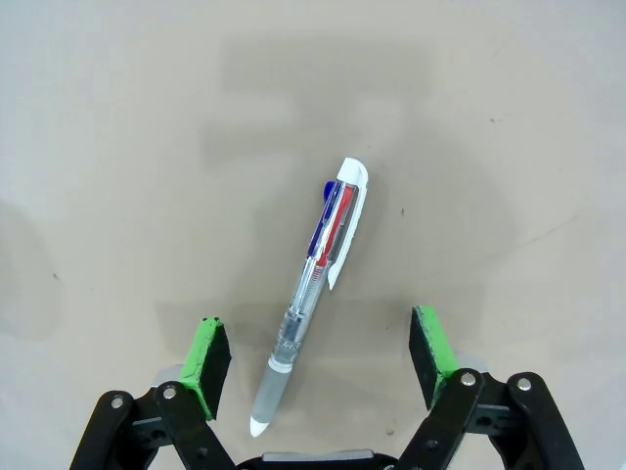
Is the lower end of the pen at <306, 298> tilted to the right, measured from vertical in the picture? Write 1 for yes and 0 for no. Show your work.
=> Ends: lower <251, 435>; upper <360, 161>
Result: 0
